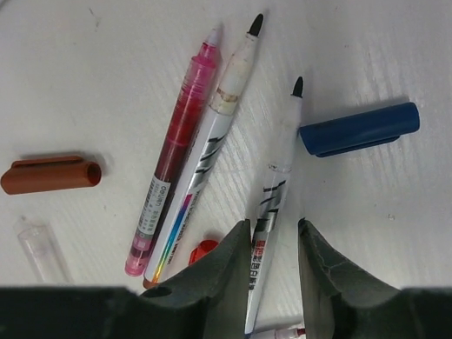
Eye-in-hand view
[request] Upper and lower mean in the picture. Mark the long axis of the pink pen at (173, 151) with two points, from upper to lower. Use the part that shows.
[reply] (216, 28) and (131, 275)
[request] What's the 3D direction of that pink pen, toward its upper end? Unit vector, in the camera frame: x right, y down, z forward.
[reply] (0.36, -0.83, -0.43)
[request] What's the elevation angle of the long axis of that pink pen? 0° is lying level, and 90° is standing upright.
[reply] 1 deg
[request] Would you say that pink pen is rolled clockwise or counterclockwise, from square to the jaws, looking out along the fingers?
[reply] Clockwise
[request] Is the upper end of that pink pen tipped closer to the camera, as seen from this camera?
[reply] Yes
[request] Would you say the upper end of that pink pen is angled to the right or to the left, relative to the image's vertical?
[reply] To the right
